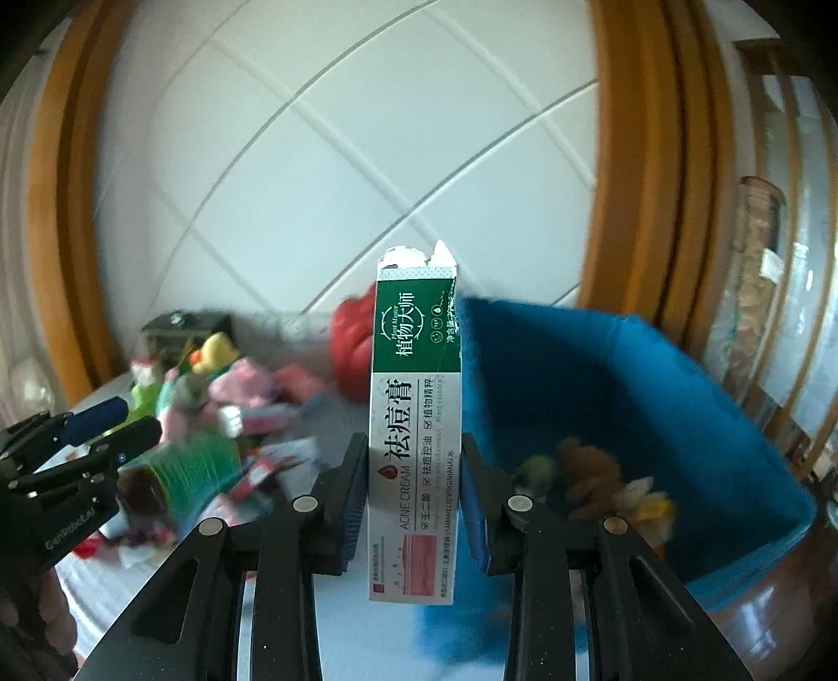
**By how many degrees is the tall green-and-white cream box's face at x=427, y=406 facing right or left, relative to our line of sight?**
Left by 4 degrees

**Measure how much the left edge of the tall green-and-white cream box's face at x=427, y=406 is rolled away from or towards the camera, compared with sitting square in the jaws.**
Away from the camera by 6 degrees

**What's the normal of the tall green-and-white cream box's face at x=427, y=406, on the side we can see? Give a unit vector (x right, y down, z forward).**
x=-0.09, y=-0.22, z=-0.97

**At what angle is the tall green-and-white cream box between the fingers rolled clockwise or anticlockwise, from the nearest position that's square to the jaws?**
Clockwise by 2 degrees

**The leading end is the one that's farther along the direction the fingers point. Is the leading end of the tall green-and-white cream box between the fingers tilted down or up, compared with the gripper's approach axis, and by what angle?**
Up by 65 degrees

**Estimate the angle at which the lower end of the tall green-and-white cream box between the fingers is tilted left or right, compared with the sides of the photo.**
Left by 2 degrees

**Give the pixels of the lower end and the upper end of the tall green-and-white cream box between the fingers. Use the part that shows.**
x=409, y=605 and x=422, y=241

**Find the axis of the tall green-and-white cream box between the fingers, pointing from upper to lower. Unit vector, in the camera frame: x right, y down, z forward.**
x=-0.03, y=0.97, z=-0.22

